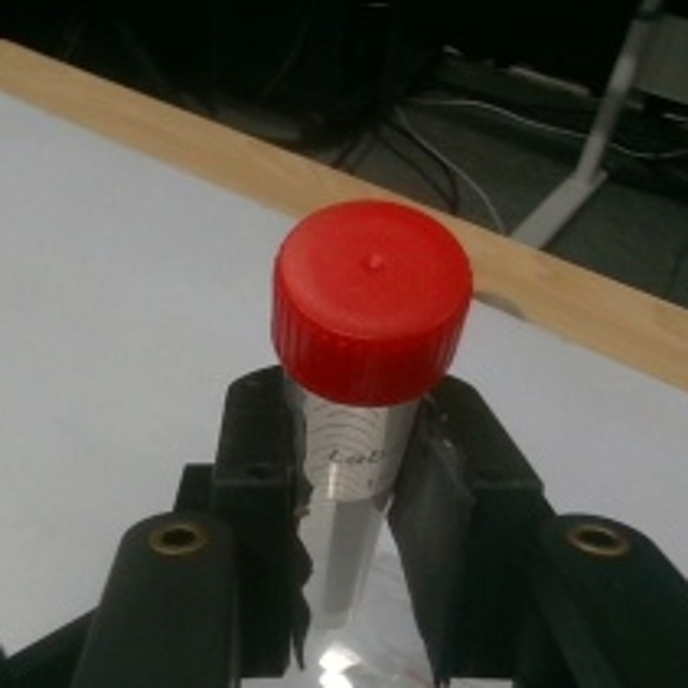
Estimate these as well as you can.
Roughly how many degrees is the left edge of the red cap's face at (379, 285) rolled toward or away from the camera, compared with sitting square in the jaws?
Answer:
Away from the camera by 2 deg.
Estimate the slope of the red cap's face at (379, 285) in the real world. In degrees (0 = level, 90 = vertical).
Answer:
14 deg.
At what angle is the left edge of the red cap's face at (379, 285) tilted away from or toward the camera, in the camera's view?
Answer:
Toward the camera by 7 deg.
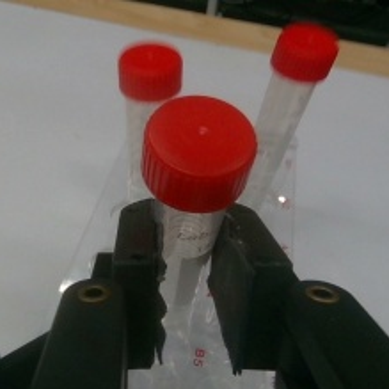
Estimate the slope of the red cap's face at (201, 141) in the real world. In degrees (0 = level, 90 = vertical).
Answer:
13 deg.
